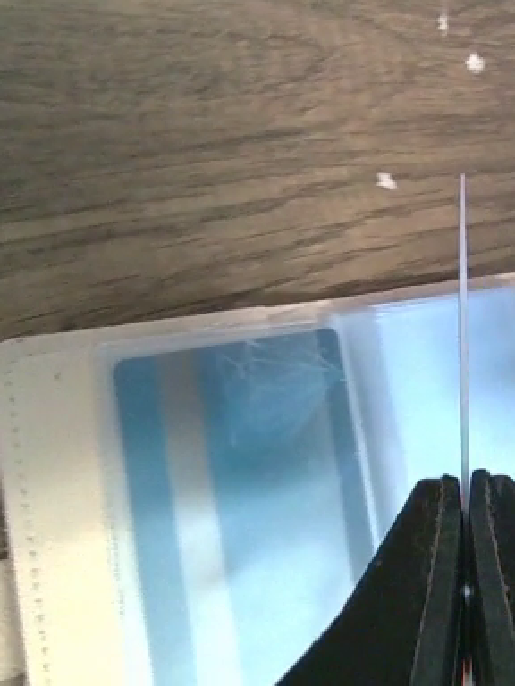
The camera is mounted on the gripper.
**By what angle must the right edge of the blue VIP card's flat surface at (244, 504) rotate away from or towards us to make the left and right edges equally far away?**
turn it 21° towards us

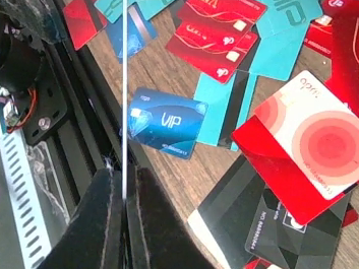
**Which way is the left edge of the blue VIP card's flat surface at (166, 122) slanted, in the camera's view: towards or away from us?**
away from us

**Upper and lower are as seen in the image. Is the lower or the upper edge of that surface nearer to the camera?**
the lower edge

